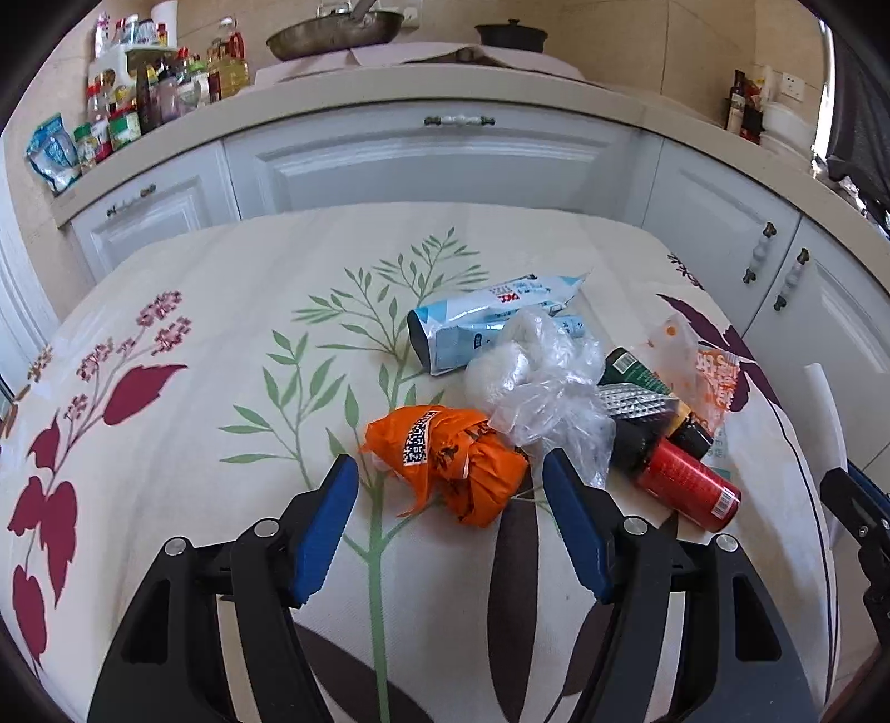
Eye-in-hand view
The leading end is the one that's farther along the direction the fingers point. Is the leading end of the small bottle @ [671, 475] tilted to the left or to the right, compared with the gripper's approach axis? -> Left.
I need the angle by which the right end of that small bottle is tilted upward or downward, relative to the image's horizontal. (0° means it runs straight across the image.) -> Down by 36 degrees.
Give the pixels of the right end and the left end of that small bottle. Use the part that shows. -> [730, 520] and [609, 430]
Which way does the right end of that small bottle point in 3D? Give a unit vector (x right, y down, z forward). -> [0.72, 0.51, -0.47]
